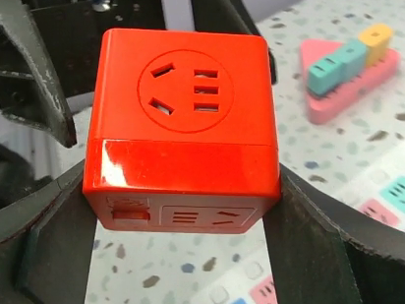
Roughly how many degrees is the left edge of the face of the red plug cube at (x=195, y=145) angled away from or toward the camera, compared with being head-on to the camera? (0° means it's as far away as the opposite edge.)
6° toward
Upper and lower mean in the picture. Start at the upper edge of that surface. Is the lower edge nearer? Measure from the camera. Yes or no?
yes
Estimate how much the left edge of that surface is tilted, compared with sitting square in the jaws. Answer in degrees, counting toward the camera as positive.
4
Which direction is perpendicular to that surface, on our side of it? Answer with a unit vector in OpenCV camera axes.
(0.11, -0.36, -0.93)
